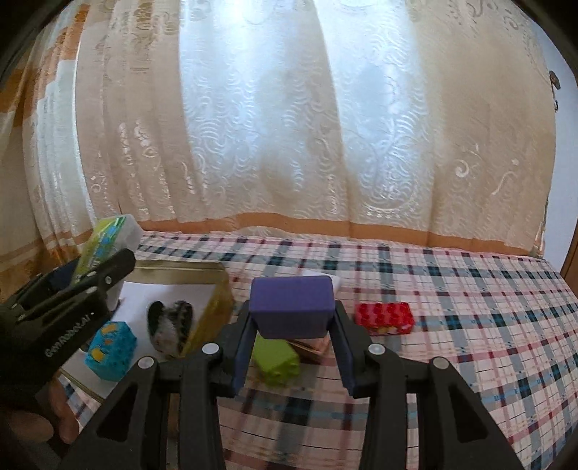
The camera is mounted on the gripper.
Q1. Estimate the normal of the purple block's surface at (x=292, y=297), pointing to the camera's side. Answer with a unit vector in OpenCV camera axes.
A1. (-0.09, -0.67, -0.74)

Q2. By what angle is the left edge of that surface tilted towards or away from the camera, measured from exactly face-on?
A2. away by 5°

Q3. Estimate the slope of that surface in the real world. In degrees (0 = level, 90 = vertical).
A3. 21°

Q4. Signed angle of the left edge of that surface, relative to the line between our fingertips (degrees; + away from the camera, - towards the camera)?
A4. 5

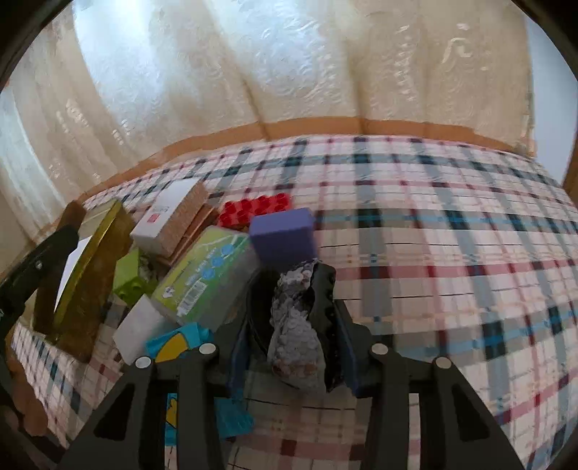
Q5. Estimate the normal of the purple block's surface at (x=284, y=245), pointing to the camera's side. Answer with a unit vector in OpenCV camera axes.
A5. (-0.02, 0.65, -0.76)

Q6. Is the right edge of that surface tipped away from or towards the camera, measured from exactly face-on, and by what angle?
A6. towards by 2°

